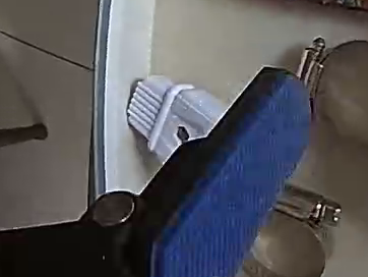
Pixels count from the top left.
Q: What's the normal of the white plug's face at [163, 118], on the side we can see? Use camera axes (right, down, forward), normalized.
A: (-0.54, 0.09, -0.84)
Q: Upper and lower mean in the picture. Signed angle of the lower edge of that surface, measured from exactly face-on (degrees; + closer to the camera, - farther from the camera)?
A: -4
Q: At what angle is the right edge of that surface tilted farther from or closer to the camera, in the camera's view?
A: 34 degrees closer
